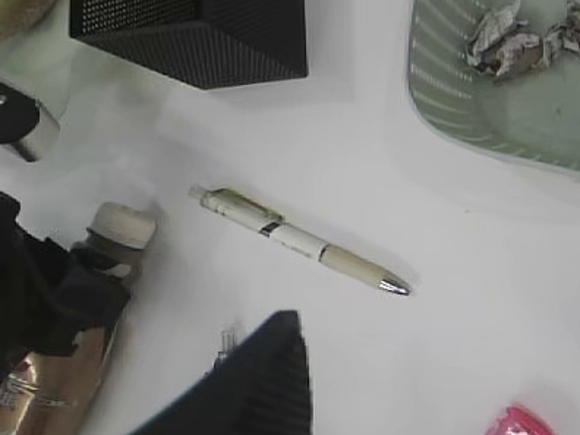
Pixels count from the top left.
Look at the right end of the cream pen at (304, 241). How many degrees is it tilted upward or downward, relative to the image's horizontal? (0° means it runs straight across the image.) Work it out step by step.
Ends: right (408, 294); left (192, 185)
Result: down by 27 degrees
